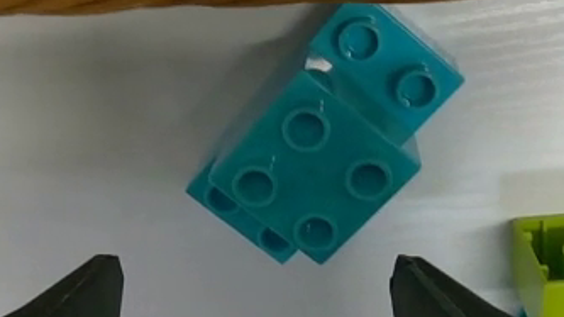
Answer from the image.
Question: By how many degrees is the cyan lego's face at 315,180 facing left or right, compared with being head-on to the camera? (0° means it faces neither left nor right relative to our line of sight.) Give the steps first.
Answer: Normal (right, down, forward): [-0.10, 0.32, -0.94]
Result: Left by 3°

